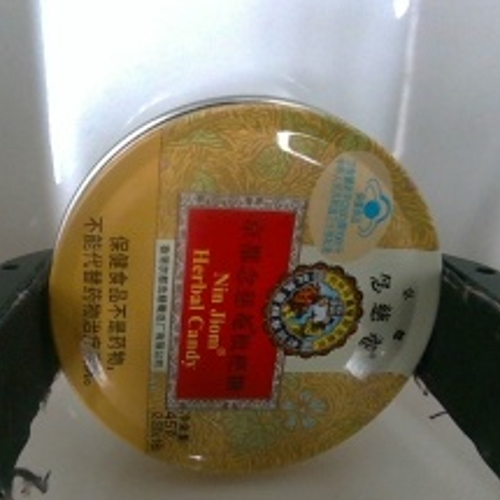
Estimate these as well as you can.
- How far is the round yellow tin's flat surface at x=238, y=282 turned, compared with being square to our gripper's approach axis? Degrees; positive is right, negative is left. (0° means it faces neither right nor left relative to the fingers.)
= 2
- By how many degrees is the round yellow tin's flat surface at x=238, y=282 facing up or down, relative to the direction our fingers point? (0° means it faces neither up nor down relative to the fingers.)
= Down by 1 degree
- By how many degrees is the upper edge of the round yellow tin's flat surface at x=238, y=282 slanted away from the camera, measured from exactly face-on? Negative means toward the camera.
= -21
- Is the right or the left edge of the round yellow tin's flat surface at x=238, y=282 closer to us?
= Left
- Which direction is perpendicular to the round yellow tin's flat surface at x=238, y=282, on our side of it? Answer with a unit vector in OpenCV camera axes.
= [0.16, 0.29, -0.94]
